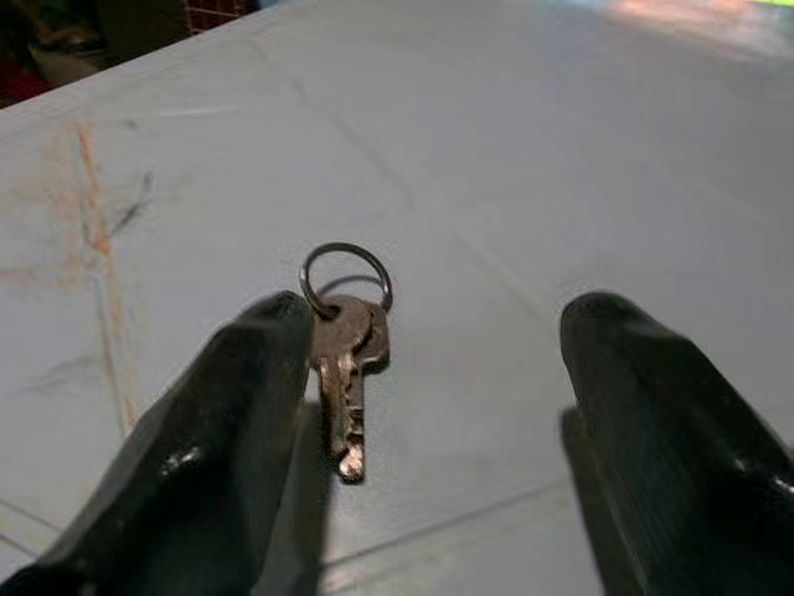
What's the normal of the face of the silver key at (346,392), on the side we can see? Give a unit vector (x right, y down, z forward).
(0.17, -0.68, -0.71)
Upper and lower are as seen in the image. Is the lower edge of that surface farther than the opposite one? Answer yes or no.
no
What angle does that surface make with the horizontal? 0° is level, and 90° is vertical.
8°
